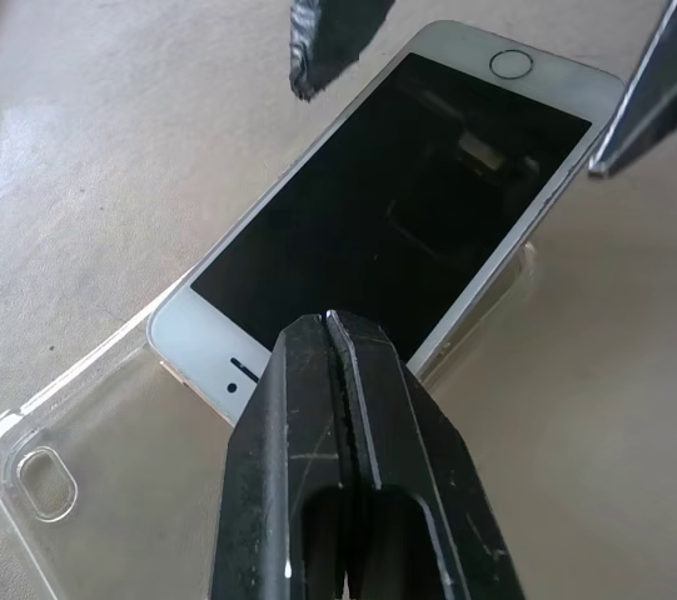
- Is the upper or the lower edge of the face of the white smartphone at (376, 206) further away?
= upper
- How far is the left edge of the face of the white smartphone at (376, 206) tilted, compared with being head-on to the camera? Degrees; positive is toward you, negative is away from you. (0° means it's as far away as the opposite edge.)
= -3
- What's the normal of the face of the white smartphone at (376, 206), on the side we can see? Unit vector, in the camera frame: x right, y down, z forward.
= [-0.10, -0.41, -0.91]
